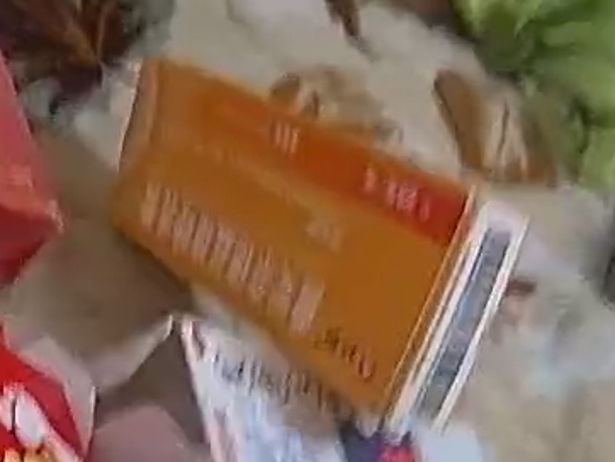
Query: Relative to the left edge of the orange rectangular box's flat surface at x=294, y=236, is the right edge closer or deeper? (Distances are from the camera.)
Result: closer
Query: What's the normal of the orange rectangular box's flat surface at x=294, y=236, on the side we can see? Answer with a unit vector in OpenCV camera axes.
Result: x=-0.63, y=-0.15, z=-0.76
